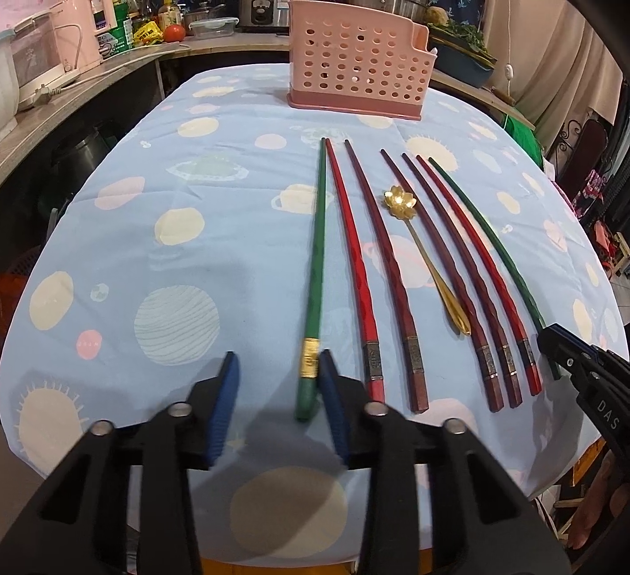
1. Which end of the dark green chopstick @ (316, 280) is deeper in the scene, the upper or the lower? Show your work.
Ends: lower (303, 421); upper (322, 138)
Axis, upper to lower (right, down, forward): [-0.06, 0.85, -0.52]
Result: upper
